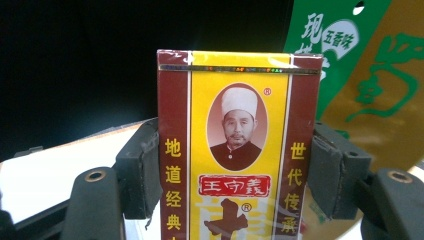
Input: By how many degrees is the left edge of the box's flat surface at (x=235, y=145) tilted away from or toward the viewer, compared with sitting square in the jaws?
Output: 1° away from the viewer
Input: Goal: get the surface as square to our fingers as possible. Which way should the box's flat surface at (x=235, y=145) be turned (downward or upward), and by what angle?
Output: Turn it 7° downward
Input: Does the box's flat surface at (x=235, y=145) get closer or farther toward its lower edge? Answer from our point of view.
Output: Farther
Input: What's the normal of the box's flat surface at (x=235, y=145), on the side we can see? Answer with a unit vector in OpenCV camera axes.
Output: (0.00, 0.19, -0.98)
